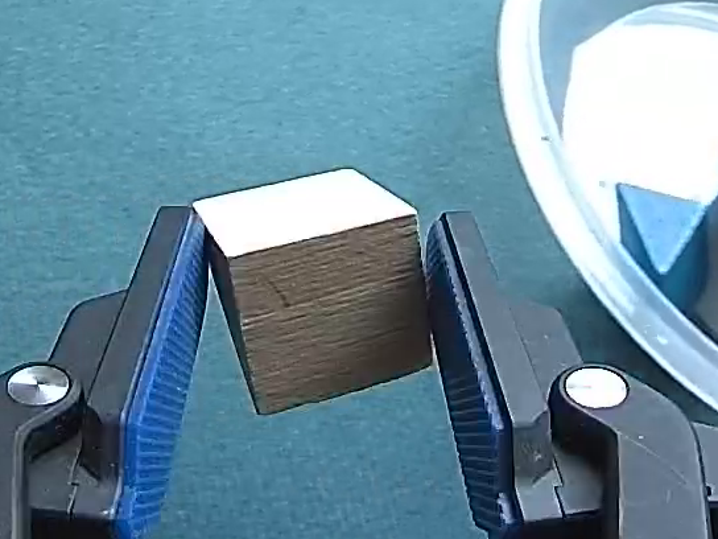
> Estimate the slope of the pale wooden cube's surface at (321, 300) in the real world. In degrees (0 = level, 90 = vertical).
46°
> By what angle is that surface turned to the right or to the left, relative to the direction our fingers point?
14° right
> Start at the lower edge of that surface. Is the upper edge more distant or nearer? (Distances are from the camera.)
nearer
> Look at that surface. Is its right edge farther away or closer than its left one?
farther away
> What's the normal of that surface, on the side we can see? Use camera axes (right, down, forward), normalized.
[0.30, 0.30, -0.91]
